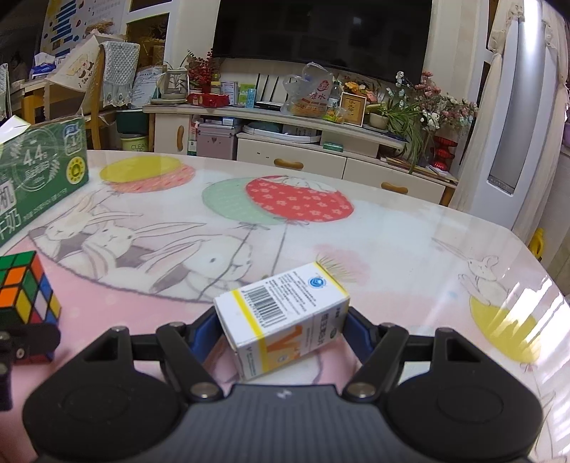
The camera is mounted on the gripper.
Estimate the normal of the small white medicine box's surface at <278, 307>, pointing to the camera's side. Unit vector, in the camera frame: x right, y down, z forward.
(0.00, -0.82, -0.57)
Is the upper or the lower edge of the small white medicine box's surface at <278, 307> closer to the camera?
the lower edge
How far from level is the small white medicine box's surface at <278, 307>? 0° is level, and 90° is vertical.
8°
